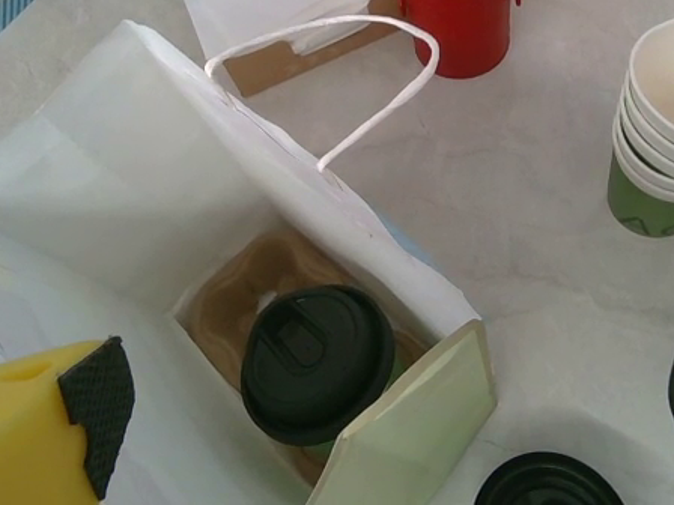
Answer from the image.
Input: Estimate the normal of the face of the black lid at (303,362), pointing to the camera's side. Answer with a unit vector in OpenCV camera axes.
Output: x=-0.39, y=-0.49, z=-0.78
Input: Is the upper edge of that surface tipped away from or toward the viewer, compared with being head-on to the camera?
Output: Away
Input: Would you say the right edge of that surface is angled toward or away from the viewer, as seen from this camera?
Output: Toward
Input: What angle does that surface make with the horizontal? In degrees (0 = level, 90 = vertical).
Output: 15°
